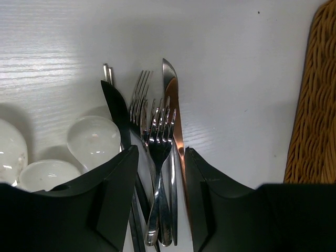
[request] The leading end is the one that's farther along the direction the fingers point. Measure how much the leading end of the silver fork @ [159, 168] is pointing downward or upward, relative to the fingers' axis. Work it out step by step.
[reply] Ends: upper [160, 99]; lower [159, 245]
Axis, lower to upper (right, down, forward): [0.02, -0.93, -0.36]
Fingers: [0.01, -0.77, 0.64]
Result: upward by 61 deg
